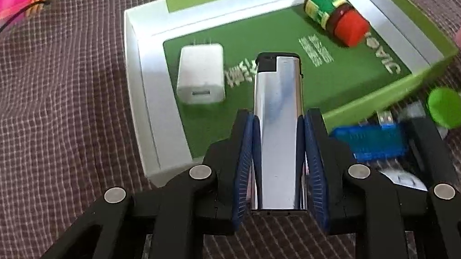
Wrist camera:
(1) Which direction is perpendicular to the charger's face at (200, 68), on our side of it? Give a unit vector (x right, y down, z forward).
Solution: x=-0.03, y=-0.45, z=-0.89
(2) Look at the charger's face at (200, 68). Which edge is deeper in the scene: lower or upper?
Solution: upper
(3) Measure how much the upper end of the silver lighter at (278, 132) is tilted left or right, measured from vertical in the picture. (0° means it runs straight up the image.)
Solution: 1 degree left
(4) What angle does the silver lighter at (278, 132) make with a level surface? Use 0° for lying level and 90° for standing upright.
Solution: 4 degrees
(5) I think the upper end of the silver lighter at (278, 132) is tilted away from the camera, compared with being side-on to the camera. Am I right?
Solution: yep
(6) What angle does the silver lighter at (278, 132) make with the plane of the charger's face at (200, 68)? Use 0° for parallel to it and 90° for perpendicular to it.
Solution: 5 degrees
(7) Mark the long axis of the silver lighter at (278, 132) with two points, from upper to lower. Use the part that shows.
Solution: (277, 52) and (279, 211)
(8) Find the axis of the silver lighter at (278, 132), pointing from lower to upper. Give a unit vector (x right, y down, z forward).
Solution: x=0.07, y=-0.93, z=0.37
